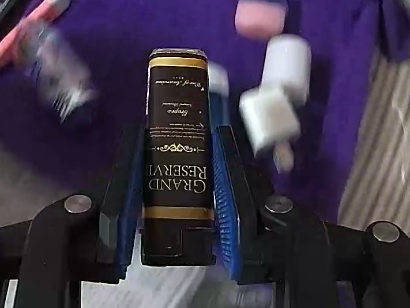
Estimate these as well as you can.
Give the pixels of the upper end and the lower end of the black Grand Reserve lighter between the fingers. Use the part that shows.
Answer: column 176, row 48 and column 177, row 266
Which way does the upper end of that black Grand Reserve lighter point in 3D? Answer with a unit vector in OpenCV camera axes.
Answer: (-0.04, -0.96, 0.27)
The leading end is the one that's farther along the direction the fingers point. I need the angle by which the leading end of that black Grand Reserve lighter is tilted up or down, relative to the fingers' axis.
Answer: 42 degrees up
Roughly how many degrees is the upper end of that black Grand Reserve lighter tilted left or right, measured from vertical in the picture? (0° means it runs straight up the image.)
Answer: 0 degrees
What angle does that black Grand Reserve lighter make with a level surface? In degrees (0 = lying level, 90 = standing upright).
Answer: 1 degree
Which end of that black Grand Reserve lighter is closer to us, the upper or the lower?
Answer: the lower end
